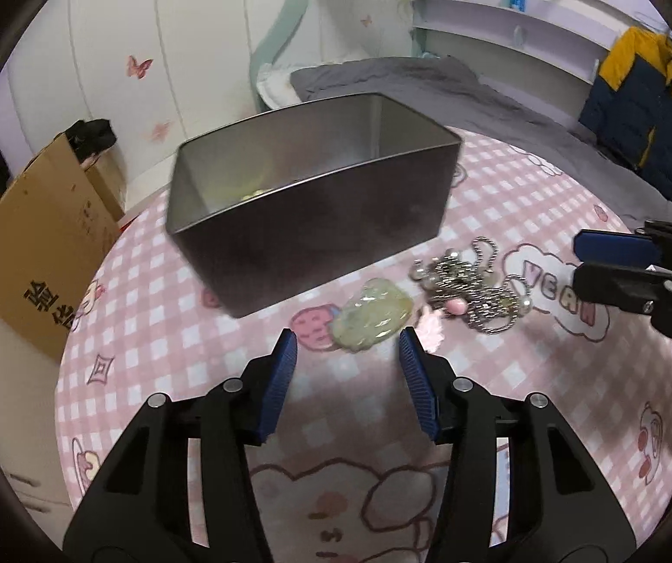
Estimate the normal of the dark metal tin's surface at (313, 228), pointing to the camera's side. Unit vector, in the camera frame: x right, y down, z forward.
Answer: [0.41, 0.74, -0.54]
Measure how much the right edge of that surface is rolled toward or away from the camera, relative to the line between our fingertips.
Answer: Away by 26 deg.
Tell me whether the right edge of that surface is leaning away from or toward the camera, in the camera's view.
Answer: Away.
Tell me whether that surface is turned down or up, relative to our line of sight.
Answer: Down.
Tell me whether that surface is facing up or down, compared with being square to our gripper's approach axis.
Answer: Down.
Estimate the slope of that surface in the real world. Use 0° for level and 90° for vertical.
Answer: 90 deg.
